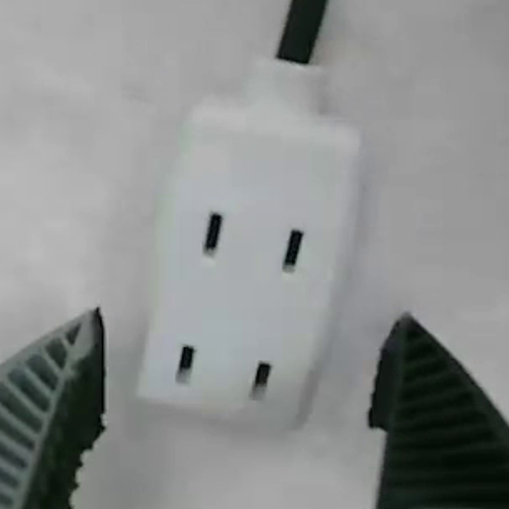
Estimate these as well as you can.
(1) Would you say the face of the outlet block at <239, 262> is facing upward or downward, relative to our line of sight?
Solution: Downward
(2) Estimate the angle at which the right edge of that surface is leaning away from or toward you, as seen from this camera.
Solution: Toward me by 1°
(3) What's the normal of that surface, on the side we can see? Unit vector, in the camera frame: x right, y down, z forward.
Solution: [0.00, 0.25, -0.97]
